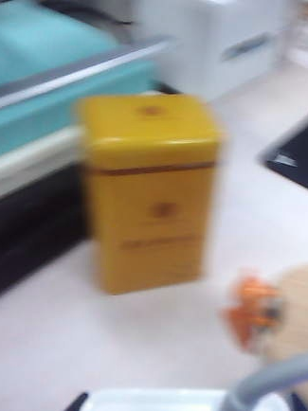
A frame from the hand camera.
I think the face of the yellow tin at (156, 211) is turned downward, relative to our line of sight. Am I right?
yep
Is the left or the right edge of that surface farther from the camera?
right
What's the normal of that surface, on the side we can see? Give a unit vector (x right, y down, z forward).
(0.20, 0.65, -0.73)
